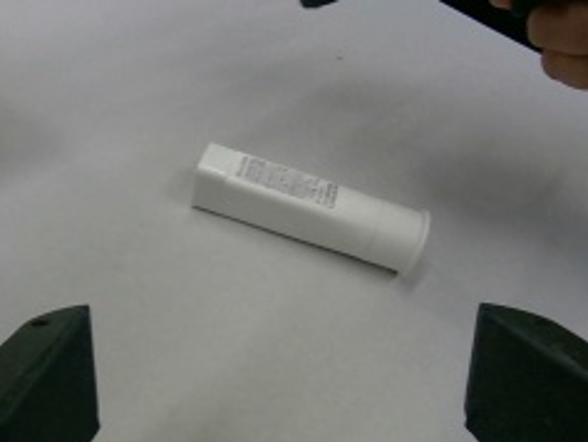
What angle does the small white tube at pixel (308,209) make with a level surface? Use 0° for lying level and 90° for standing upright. 4°.
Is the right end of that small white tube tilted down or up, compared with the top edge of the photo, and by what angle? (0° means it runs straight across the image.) 18° down.
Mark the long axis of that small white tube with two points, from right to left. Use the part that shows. (423,247) and (196,172)
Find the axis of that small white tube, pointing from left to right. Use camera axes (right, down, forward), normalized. (0.95, 0.32, -0.01)
